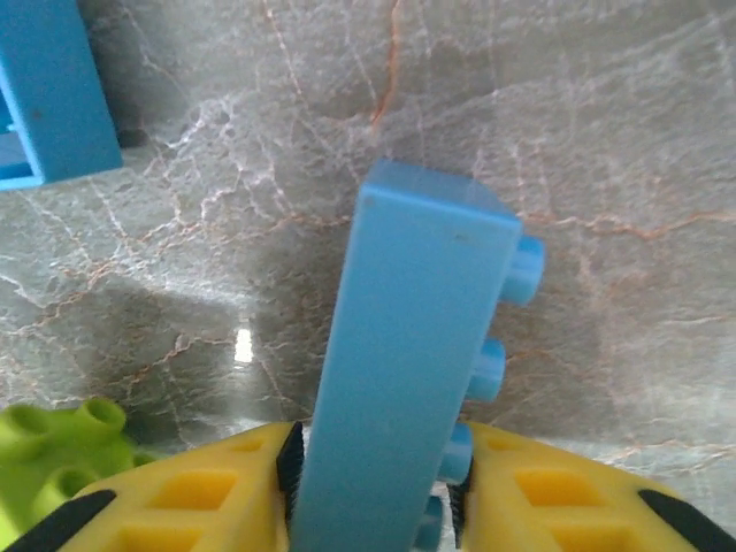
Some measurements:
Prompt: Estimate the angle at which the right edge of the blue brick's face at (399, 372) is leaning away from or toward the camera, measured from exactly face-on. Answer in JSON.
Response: {"direction": "toward", "degrees": 3}

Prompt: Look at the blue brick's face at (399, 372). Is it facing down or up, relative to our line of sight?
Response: down

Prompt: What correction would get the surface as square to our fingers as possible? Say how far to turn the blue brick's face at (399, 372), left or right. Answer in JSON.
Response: {"turn": "right", "degrees": 5}

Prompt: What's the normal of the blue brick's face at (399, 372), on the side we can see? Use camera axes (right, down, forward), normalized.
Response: x=-0.10, y=0.36, z=-0.93

